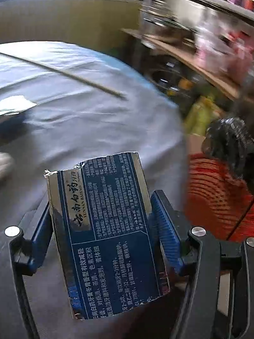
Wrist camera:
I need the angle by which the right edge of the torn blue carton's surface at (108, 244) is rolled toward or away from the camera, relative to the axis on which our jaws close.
Away by 3 deg

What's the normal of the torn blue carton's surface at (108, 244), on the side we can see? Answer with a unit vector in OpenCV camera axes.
[0.18, -0.34, -0.92]

